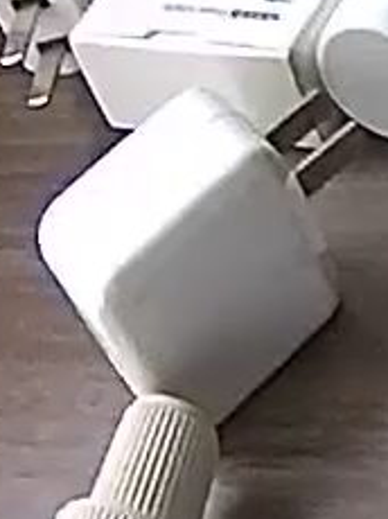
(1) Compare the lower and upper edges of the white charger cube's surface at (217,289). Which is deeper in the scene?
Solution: lower
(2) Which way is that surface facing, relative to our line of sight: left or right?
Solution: right
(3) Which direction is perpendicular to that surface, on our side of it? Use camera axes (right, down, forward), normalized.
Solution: x=0.44, y=0.45, z=-0.77
